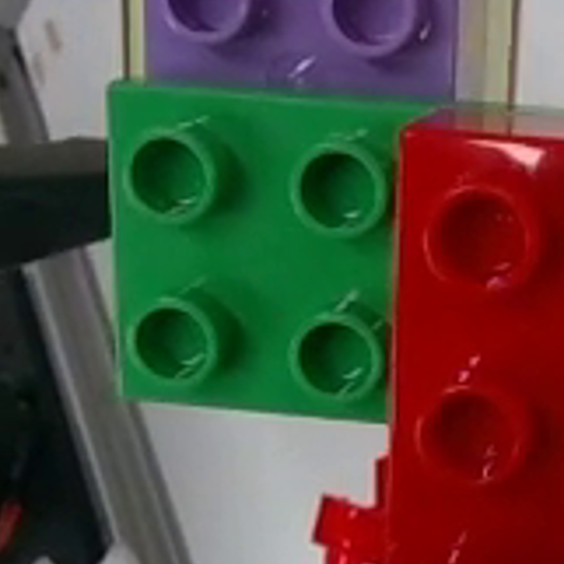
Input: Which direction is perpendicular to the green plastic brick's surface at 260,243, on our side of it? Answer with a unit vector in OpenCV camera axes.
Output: [-0.29, 0.16, -0.94]
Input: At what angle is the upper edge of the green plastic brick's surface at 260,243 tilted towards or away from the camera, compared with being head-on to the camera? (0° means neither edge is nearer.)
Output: 8° towards
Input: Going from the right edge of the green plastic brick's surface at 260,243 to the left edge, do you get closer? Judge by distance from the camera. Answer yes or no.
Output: no
